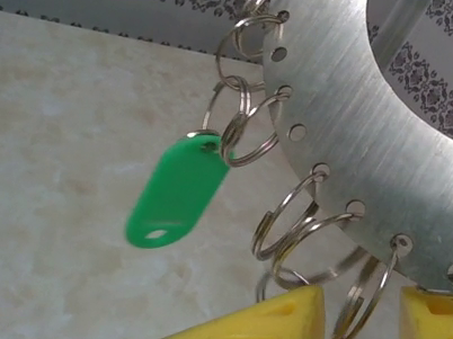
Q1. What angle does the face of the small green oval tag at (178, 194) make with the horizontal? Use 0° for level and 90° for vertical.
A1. 83 degrees

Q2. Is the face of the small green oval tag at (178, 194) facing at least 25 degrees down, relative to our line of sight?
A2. yes

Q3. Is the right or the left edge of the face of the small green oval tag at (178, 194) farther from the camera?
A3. right

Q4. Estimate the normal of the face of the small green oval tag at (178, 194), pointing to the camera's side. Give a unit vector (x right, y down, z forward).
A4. x=0.20, y=0.62, z=-0.76

